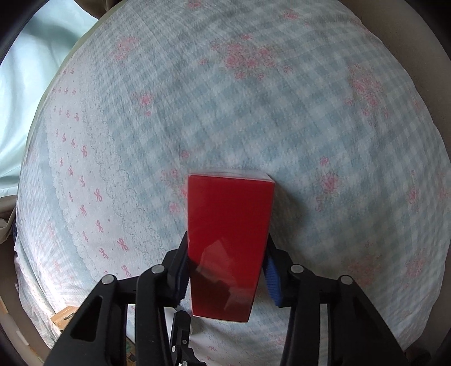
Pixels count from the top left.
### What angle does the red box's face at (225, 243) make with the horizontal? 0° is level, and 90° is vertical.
8°

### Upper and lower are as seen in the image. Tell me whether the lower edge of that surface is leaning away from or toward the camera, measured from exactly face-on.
away

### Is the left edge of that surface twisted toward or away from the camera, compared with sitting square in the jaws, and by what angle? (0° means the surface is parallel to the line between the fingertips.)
away by 6°

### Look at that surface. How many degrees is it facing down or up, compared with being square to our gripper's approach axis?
up by 5°

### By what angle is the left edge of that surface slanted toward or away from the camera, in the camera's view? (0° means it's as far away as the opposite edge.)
away by 6°

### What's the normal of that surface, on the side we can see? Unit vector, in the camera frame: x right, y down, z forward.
x=-0.10, y=0.12, z=-0.99

